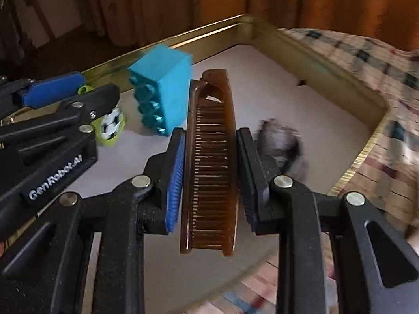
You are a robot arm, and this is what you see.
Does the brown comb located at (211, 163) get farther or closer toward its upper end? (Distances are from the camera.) farther
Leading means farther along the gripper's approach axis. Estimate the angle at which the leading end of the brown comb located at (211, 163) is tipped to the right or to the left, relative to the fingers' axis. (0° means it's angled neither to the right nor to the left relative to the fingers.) 0°
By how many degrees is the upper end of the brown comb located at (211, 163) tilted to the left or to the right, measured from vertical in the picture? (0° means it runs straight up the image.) 0°
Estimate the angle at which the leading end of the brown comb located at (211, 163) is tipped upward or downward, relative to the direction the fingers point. 30° upward
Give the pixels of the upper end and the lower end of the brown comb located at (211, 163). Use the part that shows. (211, 69) and (211, 255)
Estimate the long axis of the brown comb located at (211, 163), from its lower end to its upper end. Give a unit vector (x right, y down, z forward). x=0.00, y=-0.91, z=0.42
